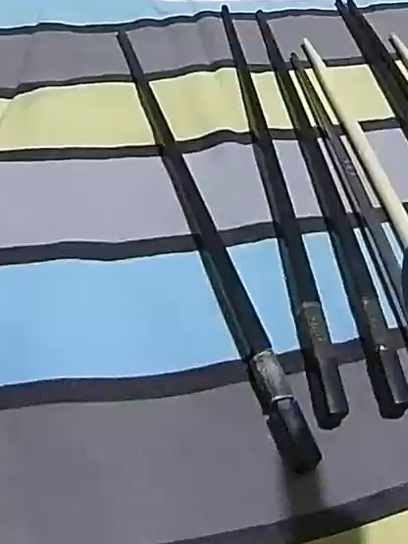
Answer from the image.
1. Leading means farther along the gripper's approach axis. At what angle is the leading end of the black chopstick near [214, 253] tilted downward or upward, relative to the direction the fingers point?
15 deg upward
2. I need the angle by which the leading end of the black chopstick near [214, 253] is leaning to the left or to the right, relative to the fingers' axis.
14 deg to the left
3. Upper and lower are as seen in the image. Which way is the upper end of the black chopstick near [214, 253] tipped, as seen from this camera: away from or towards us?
away from us
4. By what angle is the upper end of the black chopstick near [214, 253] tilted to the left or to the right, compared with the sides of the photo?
23 deg to the left
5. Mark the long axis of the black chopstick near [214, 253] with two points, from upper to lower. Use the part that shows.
[120, 32] and [309, 471]
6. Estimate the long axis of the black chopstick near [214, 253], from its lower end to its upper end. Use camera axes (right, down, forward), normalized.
[-0.30, -0.74, 0.60]
